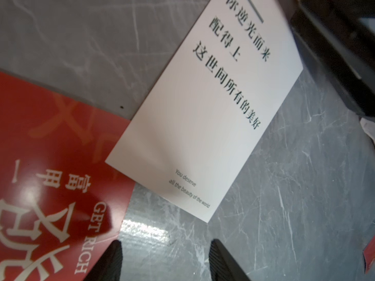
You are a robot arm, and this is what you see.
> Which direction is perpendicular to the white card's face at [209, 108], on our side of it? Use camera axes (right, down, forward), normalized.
x=0.50, y=0.18, z=-0.85
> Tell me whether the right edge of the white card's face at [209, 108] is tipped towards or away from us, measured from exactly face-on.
away
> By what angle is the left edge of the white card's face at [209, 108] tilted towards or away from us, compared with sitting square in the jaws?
towards by 23°
